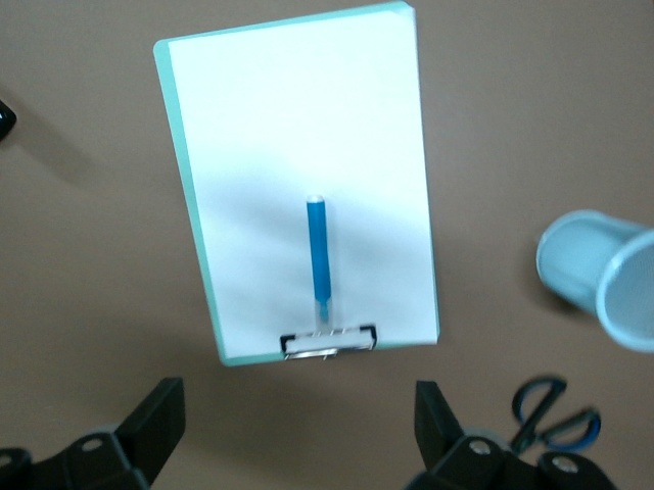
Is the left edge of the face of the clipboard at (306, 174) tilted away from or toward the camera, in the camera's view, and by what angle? 5 deg away from the camera.
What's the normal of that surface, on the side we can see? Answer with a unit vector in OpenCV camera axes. [-0.03, 0.20, -0.98]
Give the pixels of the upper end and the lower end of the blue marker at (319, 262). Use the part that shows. (314, 195) and (325, 329)
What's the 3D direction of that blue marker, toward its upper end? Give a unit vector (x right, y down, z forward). [-0.07, -0.96, -0.26]
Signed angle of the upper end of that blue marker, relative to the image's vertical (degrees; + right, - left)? -5
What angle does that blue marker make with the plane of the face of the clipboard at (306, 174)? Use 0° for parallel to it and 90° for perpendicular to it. 3 deg.
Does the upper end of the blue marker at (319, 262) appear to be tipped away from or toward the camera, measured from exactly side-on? Toward the camera.
